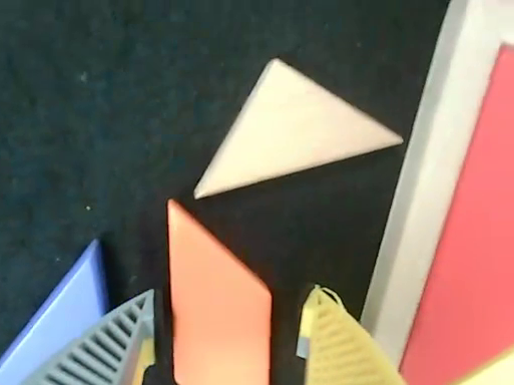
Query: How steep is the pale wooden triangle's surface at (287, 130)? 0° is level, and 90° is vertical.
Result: 2°
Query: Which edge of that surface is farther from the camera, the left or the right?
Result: the right edge
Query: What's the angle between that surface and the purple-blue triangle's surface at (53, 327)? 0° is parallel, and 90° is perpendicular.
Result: 3°
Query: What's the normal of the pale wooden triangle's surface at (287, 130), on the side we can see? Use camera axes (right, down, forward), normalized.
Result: (0.14, 0.25, -0.96)
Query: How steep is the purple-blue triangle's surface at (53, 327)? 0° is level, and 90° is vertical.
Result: 3°
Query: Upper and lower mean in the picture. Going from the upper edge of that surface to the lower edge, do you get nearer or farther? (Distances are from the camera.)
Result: farther
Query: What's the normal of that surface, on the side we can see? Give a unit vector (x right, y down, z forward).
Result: (0.10, 0.21, -0.97)
